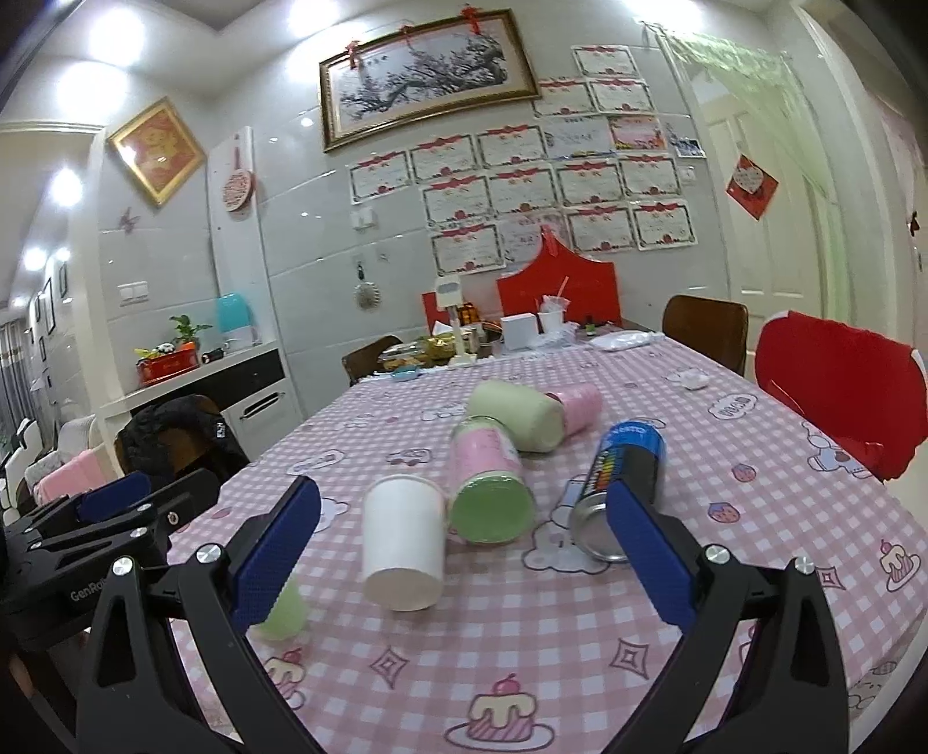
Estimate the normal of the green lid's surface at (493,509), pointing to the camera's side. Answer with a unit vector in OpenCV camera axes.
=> [0.03, 0.17, -0.98]
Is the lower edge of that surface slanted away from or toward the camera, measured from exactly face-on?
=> away from the camera
